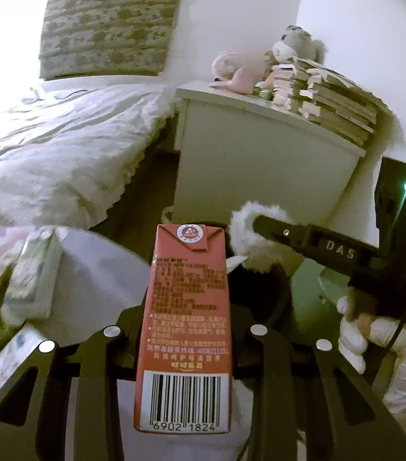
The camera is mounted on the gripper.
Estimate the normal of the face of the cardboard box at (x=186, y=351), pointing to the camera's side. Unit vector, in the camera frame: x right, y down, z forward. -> (0.10, -0.66, -0.74)
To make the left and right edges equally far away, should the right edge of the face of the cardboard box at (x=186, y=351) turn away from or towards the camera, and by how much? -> Turn it towards the camera by 2 degrees
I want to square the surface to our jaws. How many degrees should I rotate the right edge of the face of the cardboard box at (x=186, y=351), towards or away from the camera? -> Turn it towards the camera by 1 degree
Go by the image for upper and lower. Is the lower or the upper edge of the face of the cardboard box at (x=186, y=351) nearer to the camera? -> The lower edge
